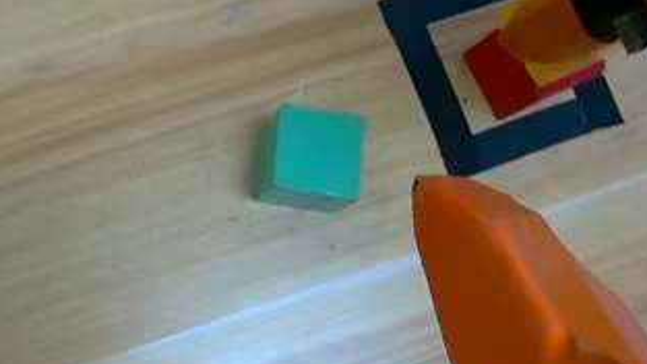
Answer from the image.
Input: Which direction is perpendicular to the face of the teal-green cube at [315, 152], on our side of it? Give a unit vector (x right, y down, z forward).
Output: x=0.27, y=-0.18, z=-0.94
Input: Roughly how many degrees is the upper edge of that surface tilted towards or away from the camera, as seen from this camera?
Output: Away from the camera by 13 degrees
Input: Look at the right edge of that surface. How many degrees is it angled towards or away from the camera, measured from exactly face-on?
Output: Away from the camera by 16 degrees
